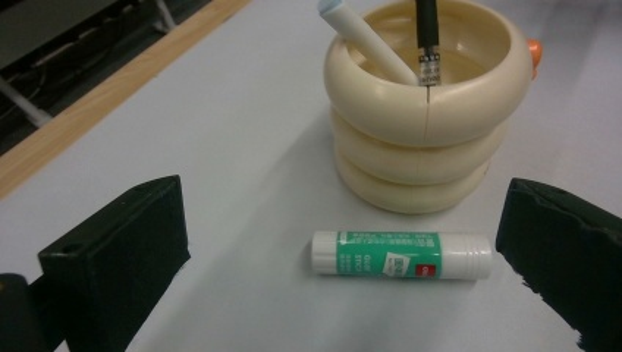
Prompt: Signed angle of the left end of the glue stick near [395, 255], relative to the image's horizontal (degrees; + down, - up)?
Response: -2

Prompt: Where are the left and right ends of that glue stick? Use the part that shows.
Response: [311, 251] and [491, 258]

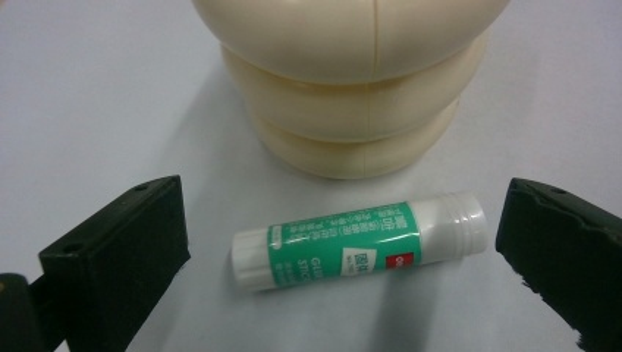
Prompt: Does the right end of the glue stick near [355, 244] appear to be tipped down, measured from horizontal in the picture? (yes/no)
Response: No

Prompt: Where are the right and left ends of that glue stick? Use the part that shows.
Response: [485, 220] and [233, 265]

